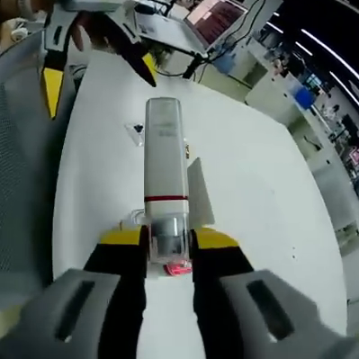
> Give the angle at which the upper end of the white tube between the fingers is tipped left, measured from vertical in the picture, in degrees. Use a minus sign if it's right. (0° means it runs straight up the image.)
2
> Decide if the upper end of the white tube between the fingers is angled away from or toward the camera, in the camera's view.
away
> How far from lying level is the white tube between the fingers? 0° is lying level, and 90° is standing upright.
12°
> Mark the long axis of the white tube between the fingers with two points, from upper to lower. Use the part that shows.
(163,97) and (169,275)
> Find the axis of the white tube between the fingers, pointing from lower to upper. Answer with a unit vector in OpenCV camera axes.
[-0.06, -0.96, 0.28]
